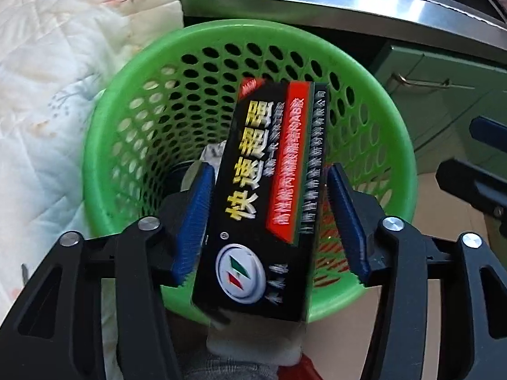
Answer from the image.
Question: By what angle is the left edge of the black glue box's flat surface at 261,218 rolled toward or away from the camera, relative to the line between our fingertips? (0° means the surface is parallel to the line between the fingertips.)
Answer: 4 deg away.

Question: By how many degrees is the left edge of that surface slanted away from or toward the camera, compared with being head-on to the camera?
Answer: 5 deg away.

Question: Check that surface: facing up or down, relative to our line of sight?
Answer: Up.

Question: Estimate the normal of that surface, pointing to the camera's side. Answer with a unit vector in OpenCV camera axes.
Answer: x=-0.12, y=-0.28, z=-0.95

